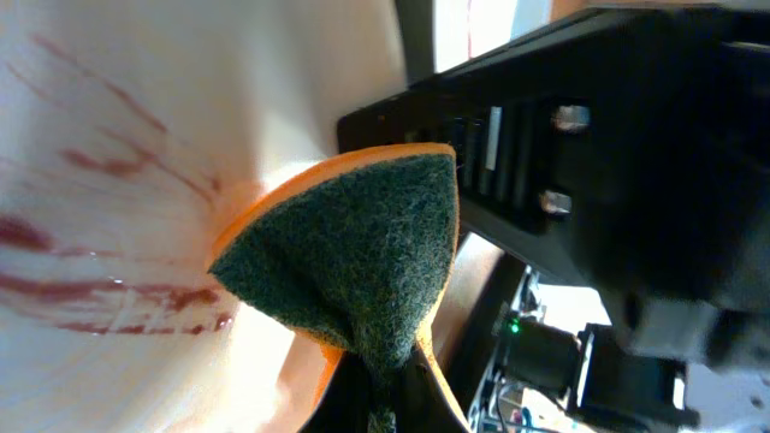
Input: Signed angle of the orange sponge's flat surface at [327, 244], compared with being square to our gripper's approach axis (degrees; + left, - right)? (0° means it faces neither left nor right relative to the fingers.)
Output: 1
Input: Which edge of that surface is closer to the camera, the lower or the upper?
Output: upper
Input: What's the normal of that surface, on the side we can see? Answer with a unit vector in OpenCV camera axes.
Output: [-0.02, 0.20, -0.98]
